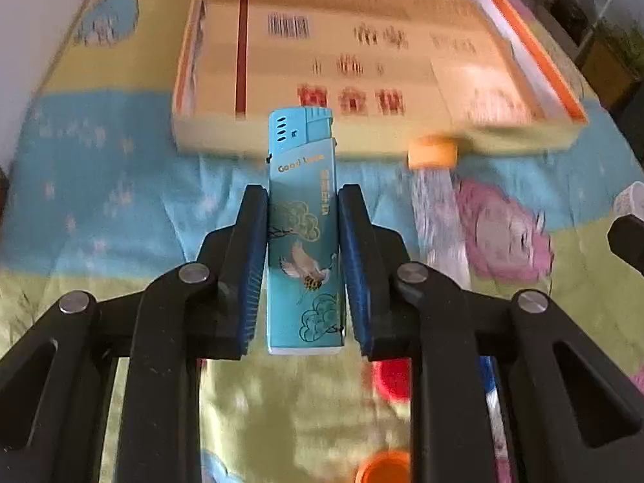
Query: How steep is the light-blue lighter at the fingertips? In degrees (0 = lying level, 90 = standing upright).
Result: 10 degrees.
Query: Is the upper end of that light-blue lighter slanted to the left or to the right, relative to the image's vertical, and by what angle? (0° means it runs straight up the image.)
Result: Left by 1 degree.
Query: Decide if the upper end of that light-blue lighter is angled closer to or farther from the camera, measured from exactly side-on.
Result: Farther.
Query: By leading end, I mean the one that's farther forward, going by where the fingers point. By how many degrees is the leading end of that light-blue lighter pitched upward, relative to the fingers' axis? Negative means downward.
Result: 41
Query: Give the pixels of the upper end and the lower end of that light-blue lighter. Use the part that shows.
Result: x=301, y=107 and x=305, y=354
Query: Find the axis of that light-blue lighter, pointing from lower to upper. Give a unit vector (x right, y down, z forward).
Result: [-0.03, -0.98, 0.22]
